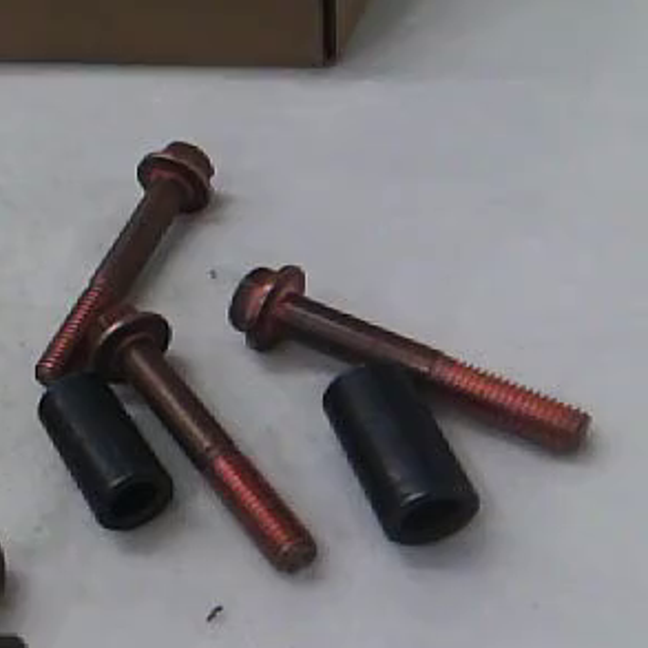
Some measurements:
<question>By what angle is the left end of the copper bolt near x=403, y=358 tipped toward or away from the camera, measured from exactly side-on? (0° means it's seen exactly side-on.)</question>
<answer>Away by 15 degrees.</answer>
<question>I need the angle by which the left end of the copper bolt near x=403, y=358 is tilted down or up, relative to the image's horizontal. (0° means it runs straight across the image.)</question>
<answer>Up by 22 degrees.</answer>
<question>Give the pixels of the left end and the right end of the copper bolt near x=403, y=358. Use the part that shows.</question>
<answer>x=237, y=291 and x=588, y=433</answer>
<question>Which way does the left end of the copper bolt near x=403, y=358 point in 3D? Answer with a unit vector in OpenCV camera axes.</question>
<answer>[-0.86, -0.38, 0.33]</answer>
